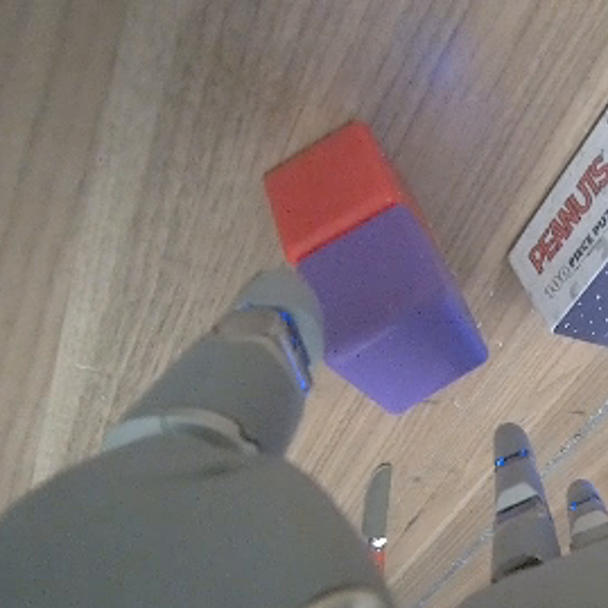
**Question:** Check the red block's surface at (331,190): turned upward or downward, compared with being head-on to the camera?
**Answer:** Upward.

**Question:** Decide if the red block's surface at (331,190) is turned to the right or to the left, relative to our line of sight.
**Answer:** To the left.

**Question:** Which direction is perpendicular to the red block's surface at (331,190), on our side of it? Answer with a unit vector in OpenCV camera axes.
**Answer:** x=-0.58, y=-0.50, z=-0.64

